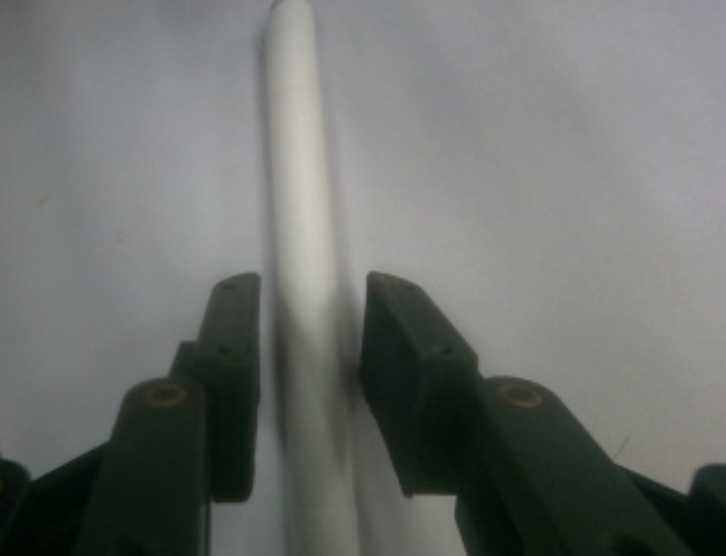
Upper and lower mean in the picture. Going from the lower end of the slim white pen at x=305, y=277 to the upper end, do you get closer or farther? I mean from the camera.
farther
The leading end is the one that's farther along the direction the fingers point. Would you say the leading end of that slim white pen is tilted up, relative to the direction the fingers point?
yes
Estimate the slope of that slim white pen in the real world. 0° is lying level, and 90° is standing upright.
1 degree
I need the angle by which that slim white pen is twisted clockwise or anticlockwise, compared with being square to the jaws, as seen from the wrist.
anticlockwise by 3 degrees
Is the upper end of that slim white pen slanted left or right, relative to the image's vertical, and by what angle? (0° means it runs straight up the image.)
left by 4 degrees
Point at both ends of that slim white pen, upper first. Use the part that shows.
x=286, y=0 and x=324, y=555
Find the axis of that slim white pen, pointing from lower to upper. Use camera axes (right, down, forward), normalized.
[-0.09, -0.97, 0.24]
